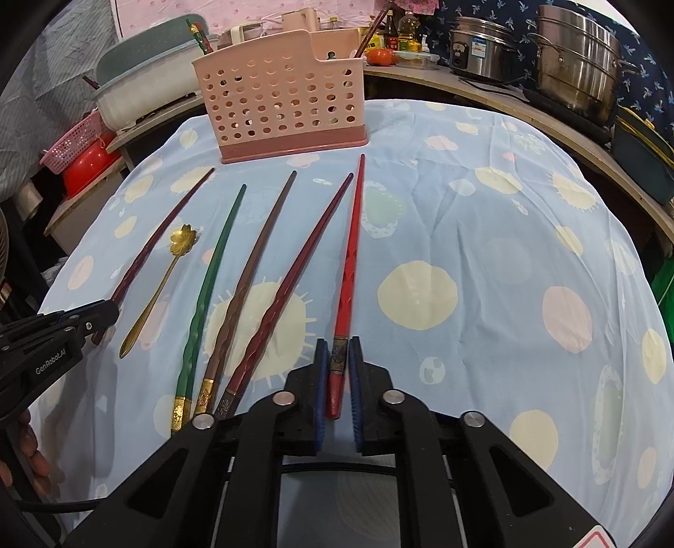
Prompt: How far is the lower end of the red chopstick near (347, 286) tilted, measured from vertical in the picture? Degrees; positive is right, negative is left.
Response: -7

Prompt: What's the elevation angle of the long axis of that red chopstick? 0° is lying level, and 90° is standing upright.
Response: 0°.

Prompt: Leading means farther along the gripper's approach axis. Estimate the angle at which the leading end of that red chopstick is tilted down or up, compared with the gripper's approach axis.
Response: 38° up.

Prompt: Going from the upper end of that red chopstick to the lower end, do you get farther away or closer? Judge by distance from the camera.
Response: Closer.

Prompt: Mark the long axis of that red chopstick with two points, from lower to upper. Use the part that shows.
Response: (331, 419) and (362, 154)

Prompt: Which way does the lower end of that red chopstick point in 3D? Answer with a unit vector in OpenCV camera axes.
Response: [-0.12, 0.77, -0.62]

